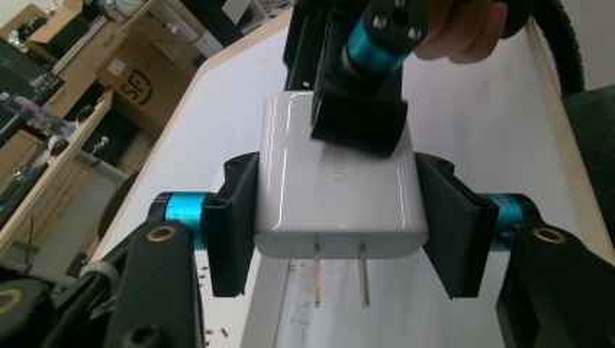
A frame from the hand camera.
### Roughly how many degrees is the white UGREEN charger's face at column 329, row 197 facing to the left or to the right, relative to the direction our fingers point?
Right by 2 degrees.

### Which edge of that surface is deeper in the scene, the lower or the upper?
Upper.

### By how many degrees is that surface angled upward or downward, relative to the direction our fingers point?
Up by 42 degrees.

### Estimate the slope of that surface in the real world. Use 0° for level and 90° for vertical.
38 degrees.

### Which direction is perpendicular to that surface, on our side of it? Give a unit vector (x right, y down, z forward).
[0.02, -0.42, -0.91]

